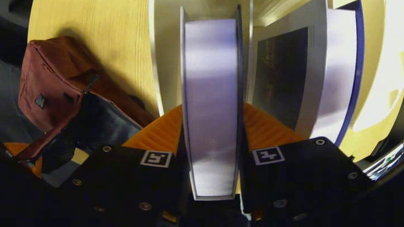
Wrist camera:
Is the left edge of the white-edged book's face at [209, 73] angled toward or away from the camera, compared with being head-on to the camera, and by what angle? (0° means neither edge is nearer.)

2 degrees toward the camera

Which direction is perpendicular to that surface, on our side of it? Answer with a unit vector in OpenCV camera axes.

x=-0.01, y=0.32, z=-0.95

